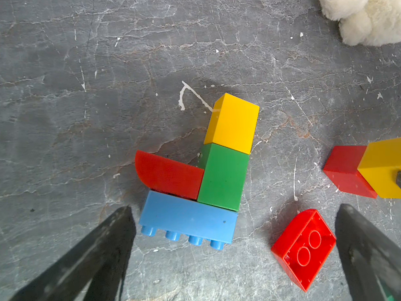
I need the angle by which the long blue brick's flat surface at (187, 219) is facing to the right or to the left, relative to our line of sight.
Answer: right by 9°
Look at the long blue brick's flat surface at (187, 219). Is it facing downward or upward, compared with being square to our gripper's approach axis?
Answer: up
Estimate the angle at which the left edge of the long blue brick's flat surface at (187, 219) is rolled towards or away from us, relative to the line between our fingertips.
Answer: towards by 20°
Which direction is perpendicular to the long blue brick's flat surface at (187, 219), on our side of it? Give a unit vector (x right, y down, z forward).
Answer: [0.20, -0.01, -0.98]
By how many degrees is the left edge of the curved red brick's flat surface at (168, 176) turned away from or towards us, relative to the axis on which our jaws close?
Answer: towards by 20°
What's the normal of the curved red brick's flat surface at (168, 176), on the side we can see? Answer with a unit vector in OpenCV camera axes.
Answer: [0.20, -0.02, -0.98]
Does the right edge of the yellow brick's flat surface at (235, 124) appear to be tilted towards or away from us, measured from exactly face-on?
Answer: away
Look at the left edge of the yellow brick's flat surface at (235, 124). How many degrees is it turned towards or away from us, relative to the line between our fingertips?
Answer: towards by 20°
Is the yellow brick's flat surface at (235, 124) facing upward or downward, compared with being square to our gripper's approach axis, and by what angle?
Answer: up by 41°
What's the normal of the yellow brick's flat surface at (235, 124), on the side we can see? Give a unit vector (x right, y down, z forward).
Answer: [0.20, -0.01, -0.98]
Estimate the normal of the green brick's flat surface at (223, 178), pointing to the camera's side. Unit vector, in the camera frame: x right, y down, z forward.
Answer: [0.21, -0.03, -0.98]
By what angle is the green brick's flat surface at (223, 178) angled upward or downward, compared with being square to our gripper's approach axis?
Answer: up by 41°
